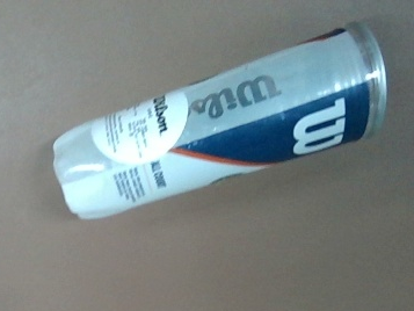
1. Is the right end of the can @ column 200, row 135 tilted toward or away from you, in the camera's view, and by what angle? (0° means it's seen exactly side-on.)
5° away.
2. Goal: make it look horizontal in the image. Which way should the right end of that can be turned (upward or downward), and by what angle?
Turn it 18° down.
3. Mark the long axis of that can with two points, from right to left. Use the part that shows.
column 385, row 74 and column 58, row 181
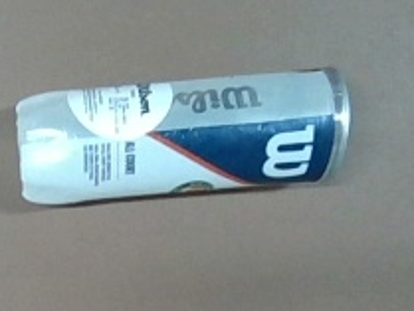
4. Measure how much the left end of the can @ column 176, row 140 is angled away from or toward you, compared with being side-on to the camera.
12° toward.
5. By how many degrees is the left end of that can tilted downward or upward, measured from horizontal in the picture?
7° down.
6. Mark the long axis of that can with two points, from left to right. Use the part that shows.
column 19, row 159 and column 349, row 120
